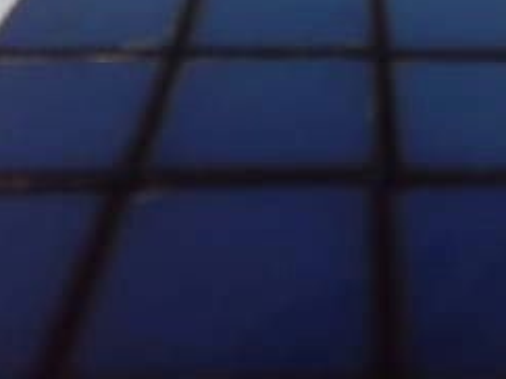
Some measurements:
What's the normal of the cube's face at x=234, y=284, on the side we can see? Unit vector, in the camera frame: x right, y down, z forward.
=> x=-0.04, y=-0.76, z=-0.65
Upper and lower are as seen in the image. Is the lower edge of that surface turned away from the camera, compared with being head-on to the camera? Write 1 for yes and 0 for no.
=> 0
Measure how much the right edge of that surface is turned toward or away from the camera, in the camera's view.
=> 4° toward the camera.
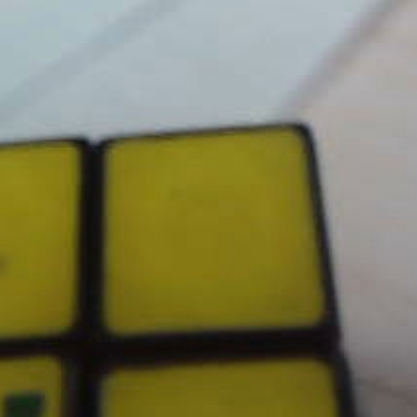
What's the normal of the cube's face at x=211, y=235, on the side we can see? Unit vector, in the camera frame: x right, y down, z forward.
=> x=-0.11, y=-0.45, z=-0.89
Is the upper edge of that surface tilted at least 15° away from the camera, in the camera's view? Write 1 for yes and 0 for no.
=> 1
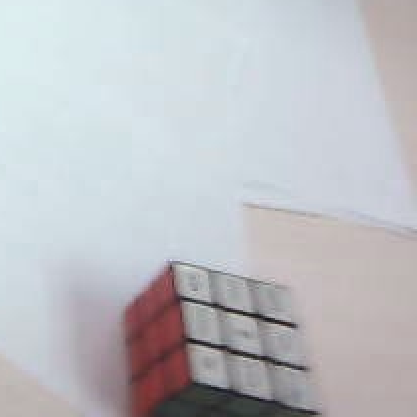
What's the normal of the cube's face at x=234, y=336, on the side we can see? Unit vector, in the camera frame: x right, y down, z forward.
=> x=0.47, y=-0.52, z=-0.71
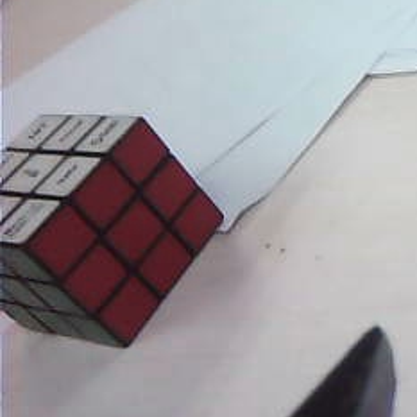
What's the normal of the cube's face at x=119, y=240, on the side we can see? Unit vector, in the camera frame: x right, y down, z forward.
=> x=0.68, y=0.08, z=-0.73
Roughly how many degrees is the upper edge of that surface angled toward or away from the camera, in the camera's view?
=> 8° toward the camera.
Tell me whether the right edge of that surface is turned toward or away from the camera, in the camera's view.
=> Away from the camera.
